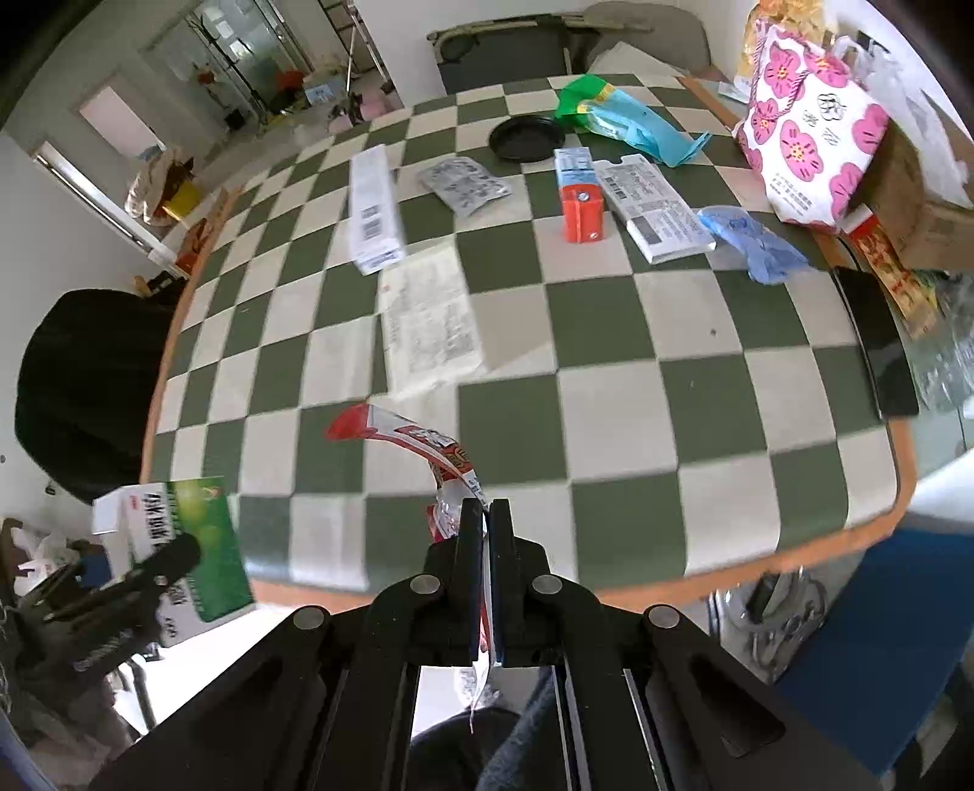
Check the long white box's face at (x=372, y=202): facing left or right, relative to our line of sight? left
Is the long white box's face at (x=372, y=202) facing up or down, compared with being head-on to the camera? up
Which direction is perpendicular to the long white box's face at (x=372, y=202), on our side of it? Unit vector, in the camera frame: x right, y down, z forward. (-0.22, -0.34, -0.91)
